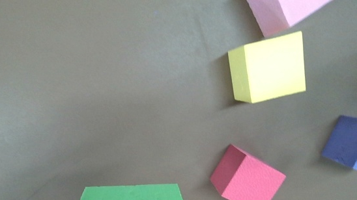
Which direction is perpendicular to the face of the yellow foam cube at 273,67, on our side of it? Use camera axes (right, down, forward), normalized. (0.10, 0.08, -0.99)
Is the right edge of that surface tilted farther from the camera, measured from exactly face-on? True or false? true
